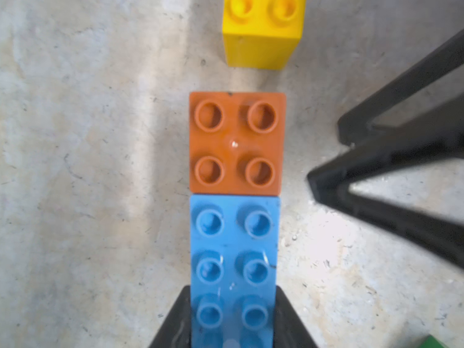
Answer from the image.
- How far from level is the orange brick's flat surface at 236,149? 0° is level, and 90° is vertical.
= 4 degrees.
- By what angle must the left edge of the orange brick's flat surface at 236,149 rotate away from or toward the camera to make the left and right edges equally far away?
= Turn it away from the camera by 2 degrees.
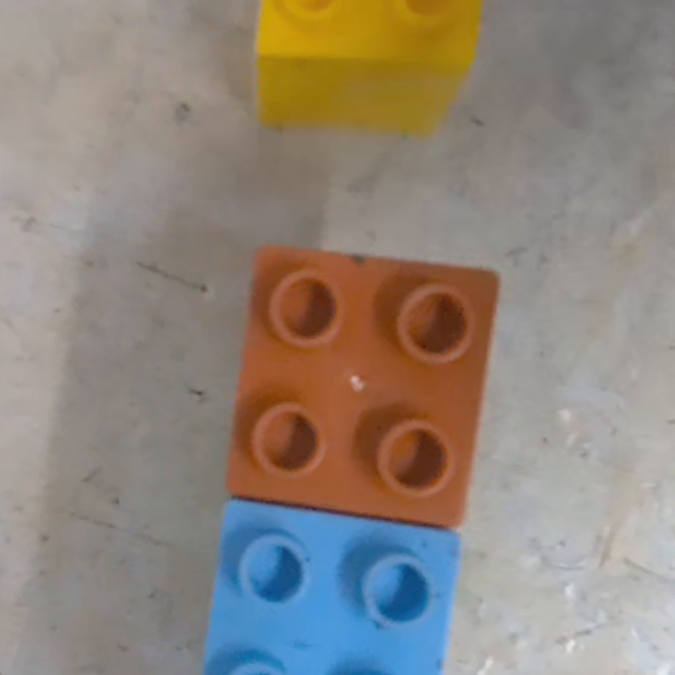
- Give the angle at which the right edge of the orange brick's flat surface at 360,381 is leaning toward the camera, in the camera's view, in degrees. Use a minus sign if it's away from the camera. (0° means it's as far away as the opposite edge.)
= -7
